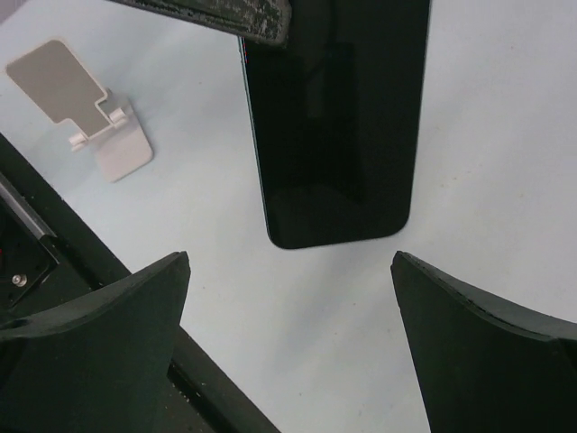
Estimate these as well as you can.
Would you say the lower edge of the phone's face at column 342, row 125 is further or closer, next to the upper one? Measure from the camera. Further.
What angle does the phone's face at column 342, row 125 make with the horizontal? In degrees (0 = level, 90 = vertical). 45°.
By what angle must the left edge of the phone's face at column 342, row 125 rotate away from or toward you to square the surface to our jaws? Turn it 4° away from me.
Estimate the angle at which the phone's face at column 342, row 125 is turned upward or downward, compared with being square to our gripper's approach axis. 22° up.
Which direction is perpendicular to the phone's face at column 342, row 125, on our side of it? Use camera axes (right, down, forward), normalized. [0.05, 0.47, -0.88]
